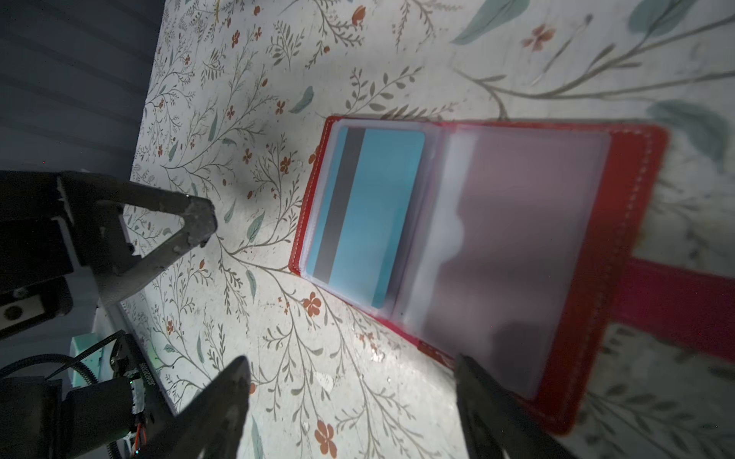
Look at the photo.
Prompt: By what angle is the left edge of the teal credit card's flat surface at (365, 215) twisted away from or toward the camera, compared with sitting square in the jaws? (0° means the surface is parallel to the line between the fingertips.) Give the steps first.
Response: Normal (right, down, forward): (-0.50, -0.09, -0.86)
Line between the fingertips: (1.00, 0.00, 0.06)
Result: 34° away from the camera

